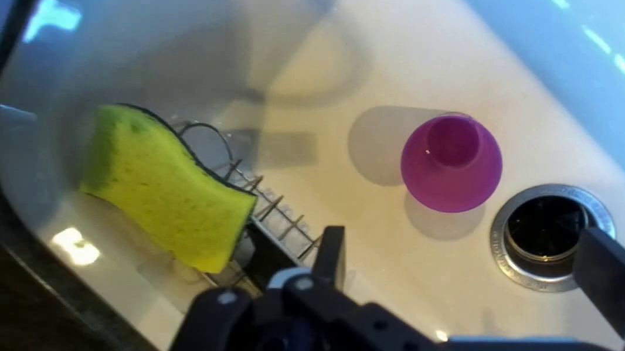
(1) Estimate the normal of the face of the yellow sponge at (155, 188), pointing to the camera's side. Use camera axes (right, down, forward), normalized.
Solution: (-0.30, 0.23, -0.93)
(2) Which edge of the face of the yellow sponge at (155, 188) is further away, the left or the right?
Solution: the left edge
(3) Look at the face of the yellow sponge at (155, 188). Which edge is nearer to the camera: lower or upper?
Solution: the upper edge
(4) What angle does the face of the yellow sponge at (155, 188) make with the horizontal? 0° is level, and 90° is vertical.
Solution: 6 degrees
